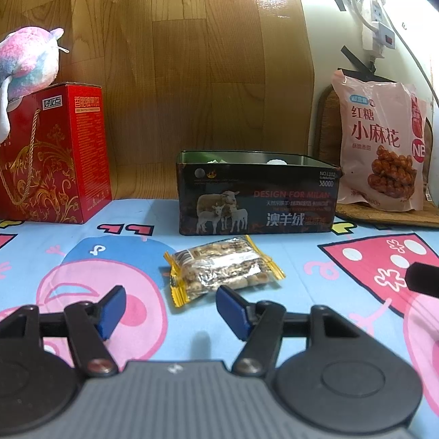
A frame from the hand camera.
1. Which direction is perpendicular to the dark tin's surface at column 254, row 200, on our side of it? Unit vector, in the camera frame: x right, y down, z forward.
(0.12, 0.37, -0.92)
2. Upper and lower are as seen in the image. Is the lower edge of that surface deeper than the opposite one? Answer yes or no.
yes
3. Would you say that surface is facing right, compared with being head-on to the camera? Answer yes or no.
yes
